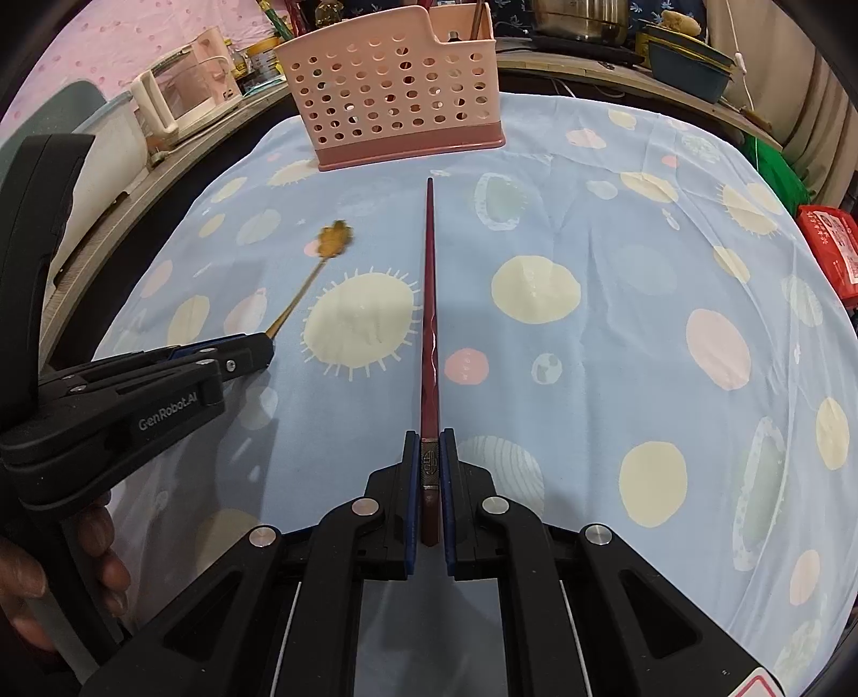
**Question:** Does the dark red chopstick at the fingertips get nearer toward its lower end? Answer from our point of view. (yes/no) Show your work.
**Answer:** Ends: lower (429, 546); upper (430, 178)
Axis, upper to lower (right, down, forward): [0.00, 0.81, -0.58]
Result: yes

